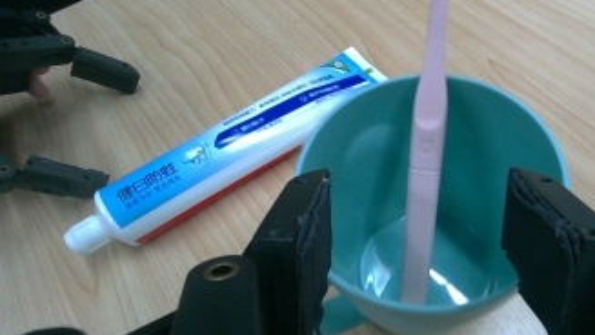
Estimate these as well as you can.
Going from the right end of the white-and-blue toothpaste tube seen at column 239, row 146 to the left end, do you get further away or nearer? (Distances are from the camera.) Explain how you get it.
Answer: Ends: left column 76, row 253; right column 373, row 58
Axis, right to left (right, down, forward): x=-0.78, y=0.58, z=-0.22
Result: Nearer
